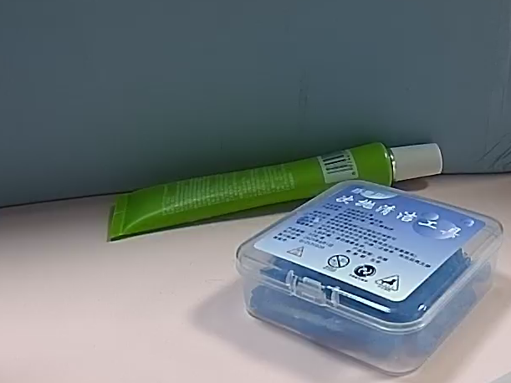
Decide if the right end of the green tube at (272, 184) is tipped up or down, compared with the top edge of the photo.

Up.

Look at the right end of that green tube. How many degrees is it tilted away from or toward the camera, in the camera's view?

2° away.

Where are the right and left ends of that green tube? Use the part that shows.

(441, 152) and (105, 225)

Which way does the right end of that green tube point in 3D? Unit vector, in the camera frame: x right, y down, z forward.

[0.98, -0.21, 0.00]

